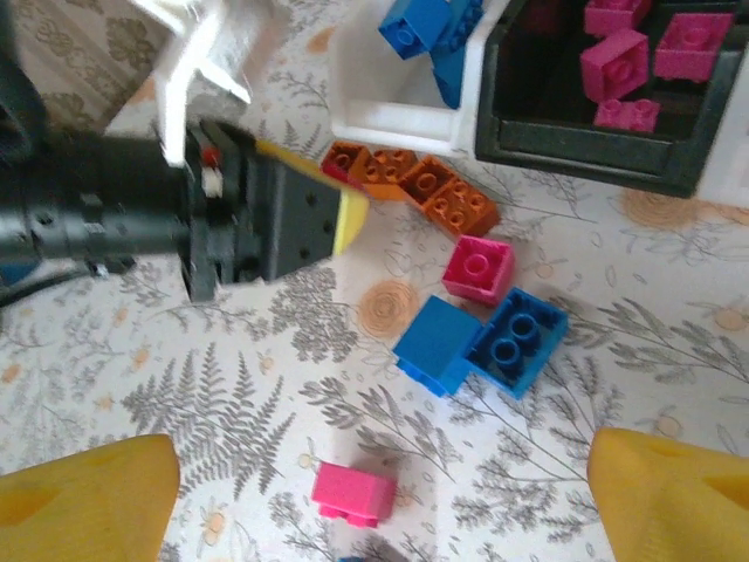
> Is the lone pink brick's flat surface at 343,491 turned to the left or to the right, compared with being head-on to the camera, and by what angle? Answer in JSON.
{"direction": "left", "degrees": 26}
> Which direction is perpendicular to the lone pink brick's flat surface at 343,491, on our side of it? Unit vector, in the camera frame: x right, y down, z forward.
x=-0.38, y=-0.49, z=-0.78
